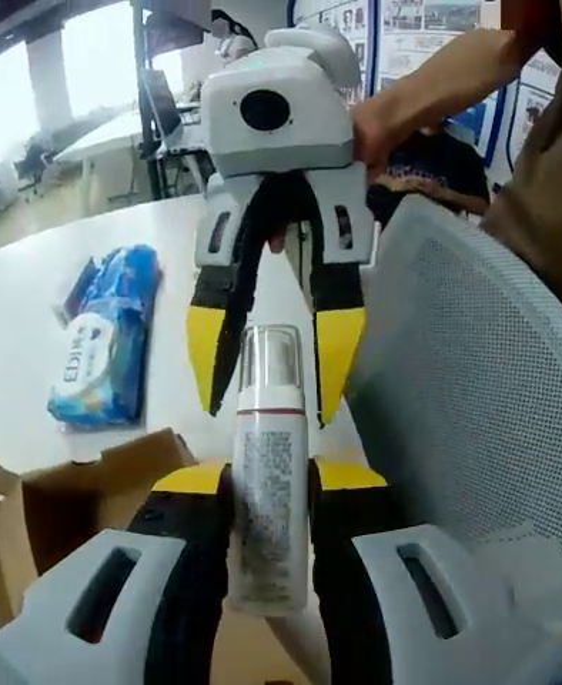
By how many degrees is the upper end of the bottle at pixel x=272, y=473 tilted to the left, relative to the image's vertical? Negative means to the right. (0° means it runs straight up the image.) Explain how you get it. Ends: upper x=271, y=326; lower x=271, y=615
Result: 0
